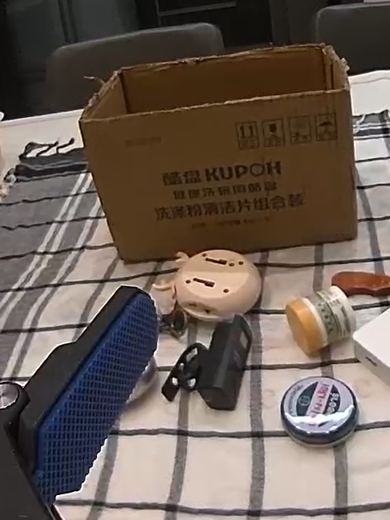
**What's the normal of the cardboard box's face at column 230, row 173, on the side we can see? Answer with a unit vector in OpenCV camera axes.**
[-0.10, 0.66, -0.74]

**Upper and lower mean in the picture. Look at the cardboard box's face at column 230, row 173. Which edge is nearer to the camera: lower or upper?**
the upper edge

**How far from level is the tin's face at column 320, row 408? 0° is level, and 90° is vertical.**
1 deg

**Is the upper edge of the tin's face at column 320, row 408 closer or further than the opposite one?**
further

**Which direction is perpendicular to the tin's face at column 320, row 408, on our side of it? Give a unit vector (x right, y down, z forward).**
[-0.20, -0.76, -0.62]

